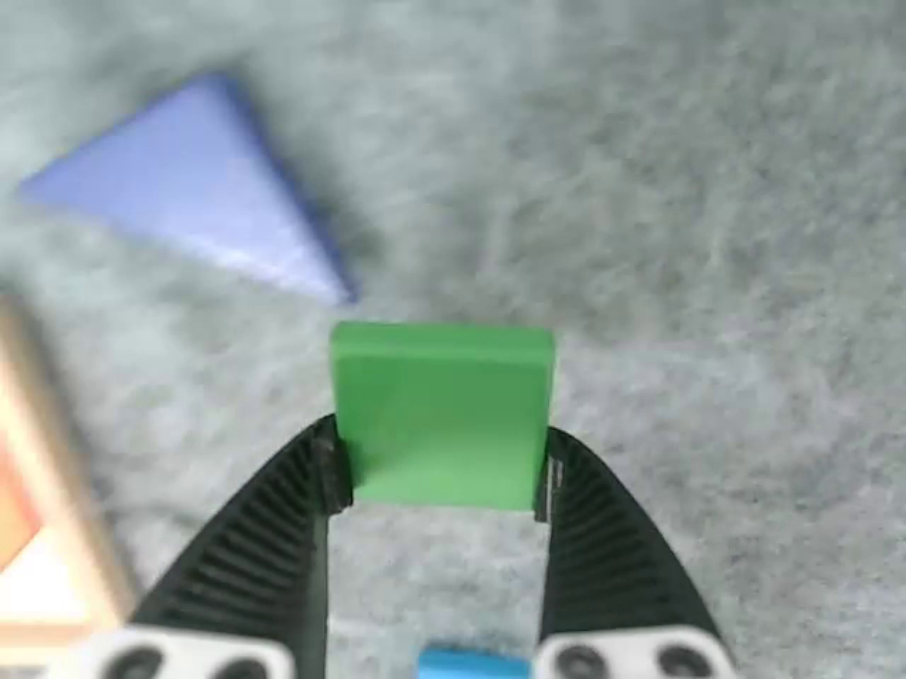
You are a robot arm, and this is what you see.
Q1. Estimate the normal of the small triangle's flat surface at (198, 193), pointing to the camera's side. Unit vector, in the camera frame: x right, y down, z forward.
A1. (-0.08, 0.48, -0.87)

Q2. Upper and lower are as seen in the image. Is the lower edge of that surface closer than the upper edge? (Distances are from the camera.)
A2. No

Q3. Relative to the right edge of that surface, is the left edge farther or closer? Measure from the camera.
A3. Farther

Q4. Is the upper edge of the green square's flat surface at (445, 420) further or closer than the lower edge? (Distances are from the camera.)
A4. Closer

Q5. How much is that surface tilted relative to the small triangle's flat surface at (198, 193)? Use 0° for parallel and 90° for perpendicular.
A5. 5 deg

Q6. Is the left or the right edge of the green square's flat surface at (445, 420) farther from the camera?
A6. Left

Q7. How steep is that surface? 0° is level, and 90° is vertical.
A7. 5 deg

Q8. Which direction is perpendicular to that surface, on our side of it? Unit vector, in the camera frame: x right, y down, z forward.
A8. (-0.12, 0.54, -0.83)

